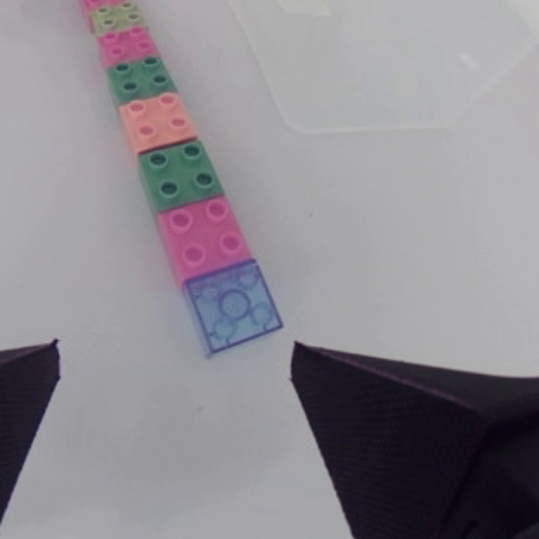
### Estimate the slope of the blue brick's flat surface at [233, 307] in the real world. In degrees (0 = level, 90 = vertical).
3°

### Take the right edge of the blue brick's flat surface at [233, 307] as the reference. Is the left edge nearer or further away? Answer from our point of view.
nearer

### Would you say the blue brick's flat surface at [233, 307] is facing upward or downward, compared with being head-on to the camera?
up

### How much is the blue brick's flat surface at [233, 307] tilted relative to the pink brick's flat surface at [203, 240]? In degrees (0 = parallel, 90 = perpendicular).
1°

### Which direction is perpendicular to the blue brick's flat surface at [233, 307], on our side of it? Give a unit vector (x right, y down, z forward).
x=0.24, y=-0.28, z=-0.93

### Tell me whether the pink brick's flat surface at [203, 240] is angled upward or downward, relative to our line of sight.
up

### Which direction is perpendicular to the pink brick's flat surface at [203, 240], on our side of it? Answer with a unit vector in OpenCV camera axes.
x=0.24, y=-0.30, z=-0.92

